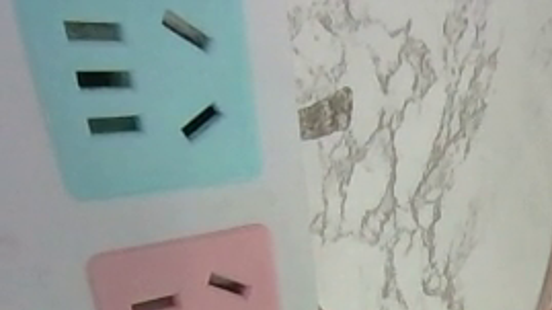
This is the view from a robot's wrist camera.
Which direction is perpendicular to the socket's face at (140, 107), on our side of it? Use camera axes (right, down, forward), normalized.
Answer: x=0.62, y=0.14, z=-0.77
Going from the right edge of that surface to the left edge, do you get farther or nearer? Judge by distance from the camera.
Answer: Nearer.
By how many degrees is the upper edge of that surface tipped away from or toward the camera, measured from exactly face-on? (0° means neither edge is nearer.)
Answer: Toward by 7 degrees.
